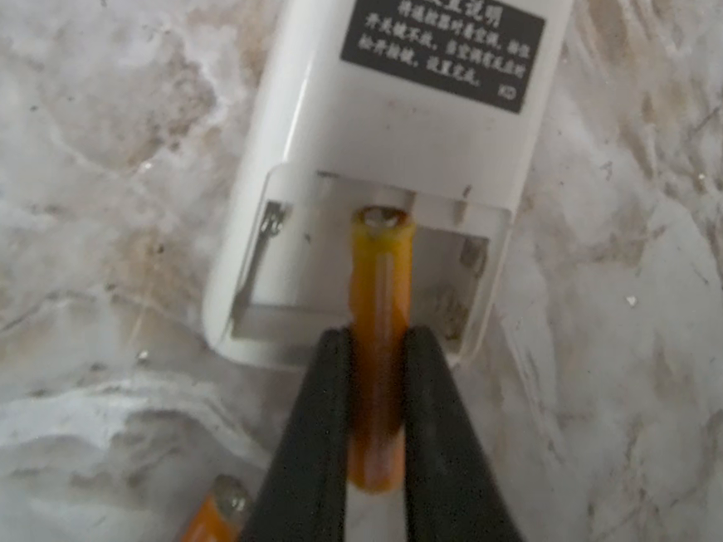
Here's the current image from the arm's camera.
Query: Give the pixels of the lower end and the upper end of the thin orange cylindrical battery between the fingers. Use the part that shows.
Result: 373,492 and 383,207
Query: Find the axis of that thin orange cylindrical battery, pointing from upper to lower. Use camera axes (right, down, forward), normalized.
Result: [-0.03, 0.94, 0.34]
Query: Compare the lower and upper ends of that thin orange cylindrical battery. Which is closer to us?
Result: upper
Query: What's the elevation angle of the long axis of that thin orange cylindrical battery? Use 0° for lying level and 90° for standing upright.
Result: 8 degrees
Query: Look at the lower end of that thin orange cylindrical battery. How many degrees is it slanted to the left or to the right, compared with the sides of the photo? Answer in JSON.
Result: {"direction": "left", "degrees": 2}
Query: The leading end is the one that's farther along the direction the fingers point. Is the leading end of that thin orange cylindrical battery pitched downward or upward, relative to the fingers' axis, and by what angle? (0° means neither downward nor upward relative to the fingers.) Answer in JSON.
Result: {"direction": "up", "degrees": 62}
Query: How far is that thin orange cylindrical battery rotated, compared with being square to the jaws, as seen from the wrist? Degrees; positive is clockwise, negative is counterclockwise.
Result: 3
